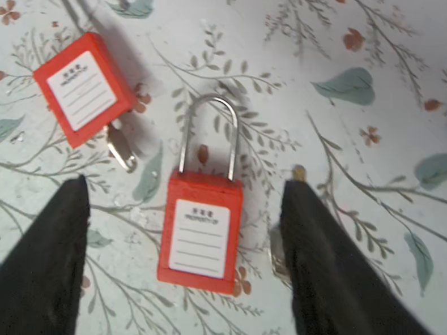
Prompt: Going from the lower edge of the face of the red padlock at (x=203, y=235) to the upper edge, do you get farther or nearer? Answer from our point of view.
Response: nearer

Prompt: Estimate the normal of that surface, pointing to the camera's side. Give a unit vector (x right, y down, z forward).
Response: (0.03, 0.25, -0.97)

